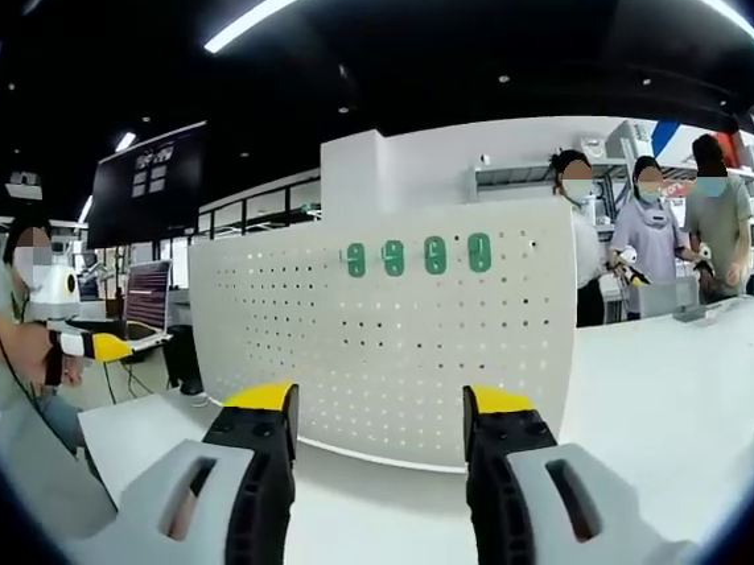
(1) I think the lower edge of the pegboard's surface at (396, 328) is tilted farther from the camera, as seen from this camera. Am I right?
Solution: yes
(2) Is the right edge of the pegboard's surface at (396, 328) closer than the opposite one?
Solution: yes
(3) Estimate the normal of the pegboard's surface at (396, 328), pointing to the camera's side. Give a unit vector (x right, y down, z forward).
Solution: x=-0.38, y=0.08, z=-0.92
